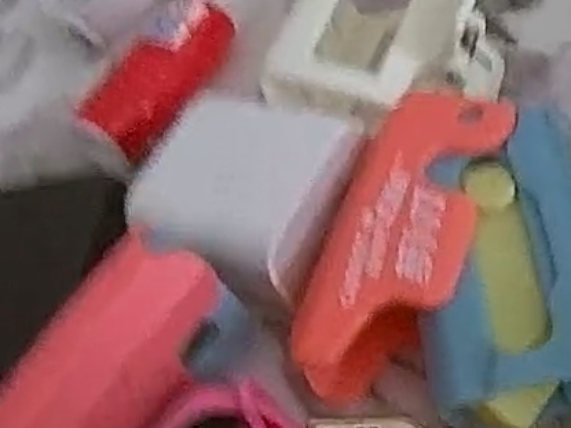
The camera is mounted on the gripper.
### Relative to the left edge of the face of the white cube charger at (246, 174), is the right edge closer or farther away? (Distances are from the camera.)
Closer.

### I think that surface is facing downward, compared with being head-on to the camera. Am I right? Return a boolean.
False

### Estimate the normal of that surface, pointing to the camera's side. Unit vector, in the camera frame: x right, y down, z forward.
x=-0.32, y=-0.55, z=-0.77

